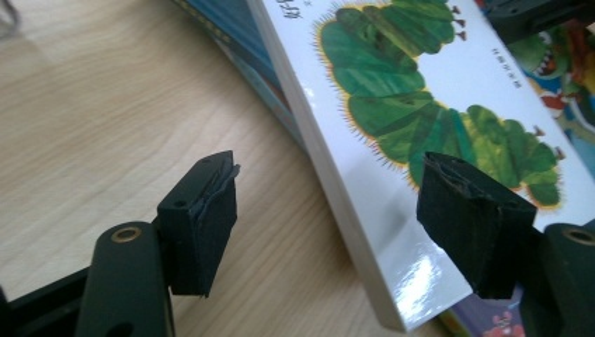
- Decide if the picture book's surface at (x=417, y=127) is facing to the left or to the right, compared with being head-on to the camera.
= Right
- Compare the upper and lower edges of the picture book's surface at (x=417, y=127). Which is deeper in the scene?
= Upper
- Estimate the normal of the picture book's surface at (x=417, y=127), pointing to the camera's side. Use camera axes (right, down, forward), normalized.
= (0.24, -0.33, -0.91)
